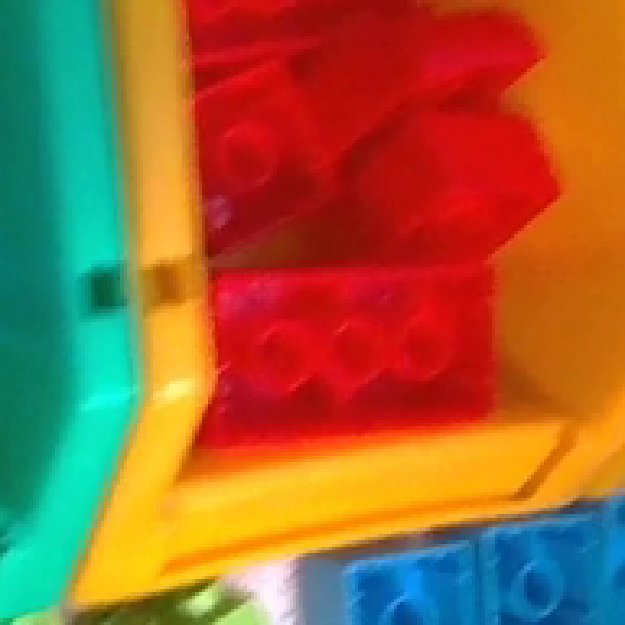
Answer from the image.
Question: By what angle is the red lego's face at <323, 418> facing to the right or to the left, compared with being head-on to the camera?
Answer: 31° to the right.

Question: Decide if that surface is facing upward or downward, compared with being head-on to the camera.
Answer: Downward.

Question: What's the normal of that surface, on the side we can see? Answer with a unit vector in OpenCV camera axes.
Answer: (0.50, 0.12, -0.86)

